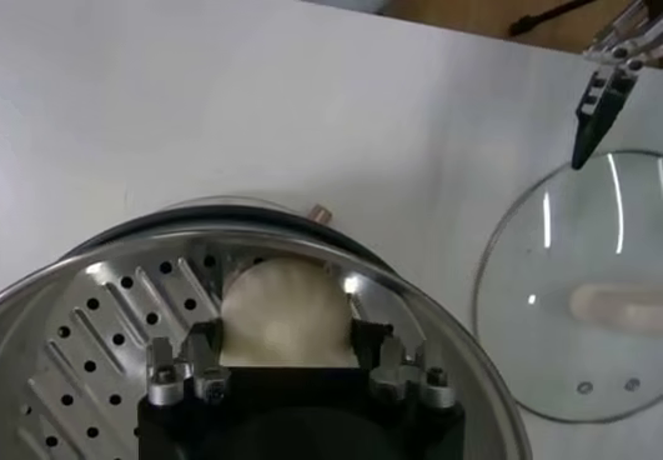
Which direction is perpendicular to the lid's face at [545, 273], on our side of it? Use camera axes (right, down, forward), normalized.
x=0.24, y=0.14, z=-0.96
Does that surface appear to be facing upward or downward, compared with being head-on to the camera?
Downward.
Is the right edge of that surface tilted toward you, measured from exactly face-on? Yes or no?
No.
